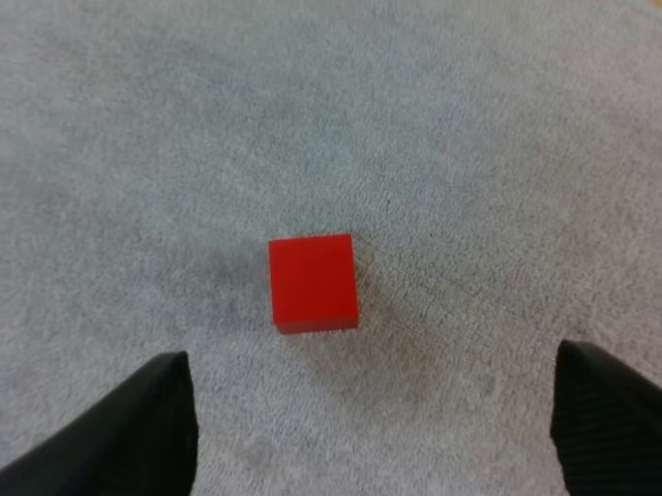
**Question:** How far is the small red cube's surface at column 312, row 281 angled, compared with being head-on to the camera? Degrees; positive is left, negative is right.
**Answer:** 4

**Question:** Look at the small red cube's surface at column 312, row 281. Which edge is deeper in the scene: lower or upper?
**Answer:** Upper

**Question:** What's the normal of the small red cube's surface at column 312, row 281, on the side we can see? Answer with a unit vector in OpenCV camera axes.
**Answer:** x=-0.03, y=-0.30, z=-0.95

